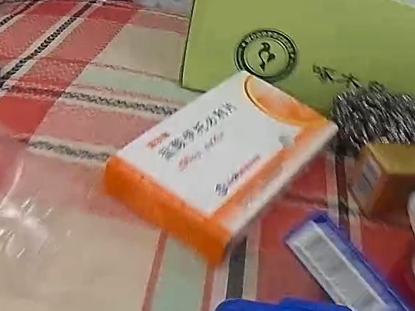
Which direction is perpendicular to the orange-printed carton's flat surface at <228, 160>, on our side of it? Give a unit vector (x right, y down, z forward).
x=0.22, y=-0.72, z=-0.65

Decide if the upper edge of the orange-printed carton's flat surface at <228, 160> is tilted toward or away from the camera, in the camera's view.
Away from the camera.

